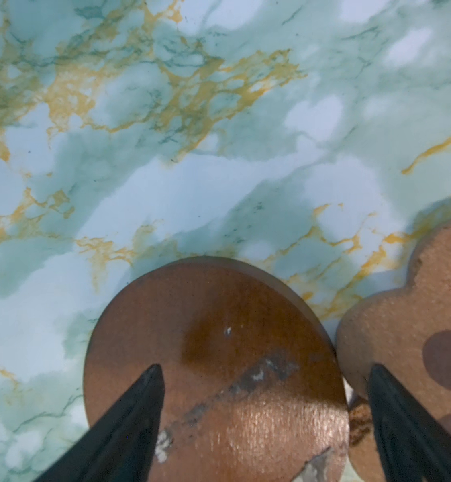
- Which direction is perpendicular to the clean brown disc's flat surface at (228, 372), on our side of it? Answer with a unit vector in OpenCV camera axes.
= (-0.28, 0.16, -0.95)
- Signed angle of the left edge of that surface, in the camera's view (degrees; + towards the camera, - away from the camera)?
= -18
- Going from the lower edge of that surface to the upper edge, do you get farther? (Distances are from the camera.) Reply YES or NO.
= NO
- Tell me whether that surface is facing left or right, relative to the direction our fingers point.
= Left.
